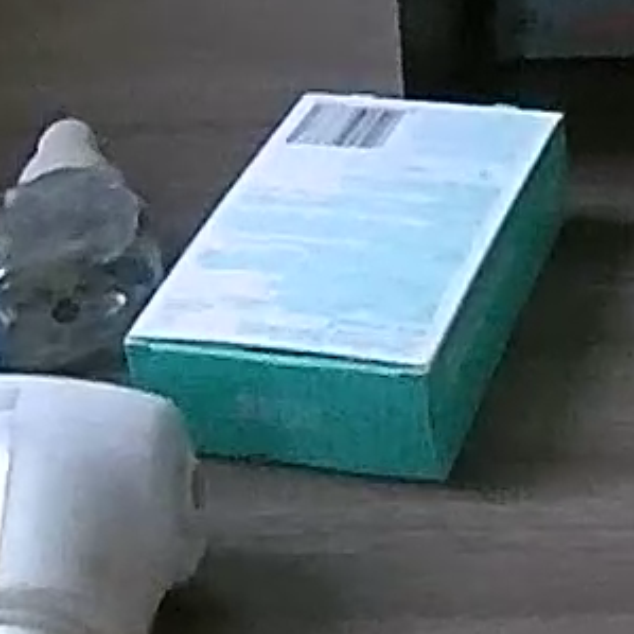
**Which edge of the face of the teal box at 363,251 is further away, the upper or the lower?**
the upper edge

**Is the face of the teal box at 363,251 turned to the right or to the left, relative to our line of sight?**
left

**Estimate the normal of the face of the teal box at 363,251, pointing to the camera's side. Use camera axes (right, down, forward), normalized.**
[-0.15, -0.79, -0.59]

